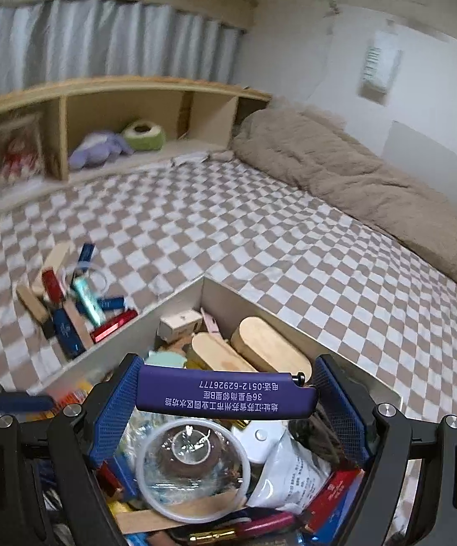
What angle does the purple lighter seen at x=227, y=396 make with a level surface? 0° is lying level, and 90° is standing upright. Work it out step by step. Ends: left x=137, y=387; right x=317, y=396
Axis, right to left (right, down, forward): x=-1.00, y=-0.06, z=0.00
Up: x=0.19, y=-0.75, z=-0.64
Result: 8 degrees.
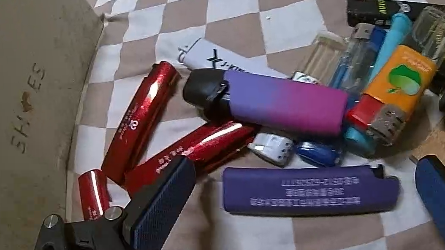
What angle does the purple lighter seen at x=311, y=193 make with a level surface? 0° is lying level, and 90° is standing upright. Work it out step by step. Ends: right x=399, y=185; left x=222, y=191
Axis, left to right (right, down, forward): x=0.92, y=-0.02, z=-0.38
Up: x=-0.37, y=-0.36, z=-0.86
Result: 0 degrees.
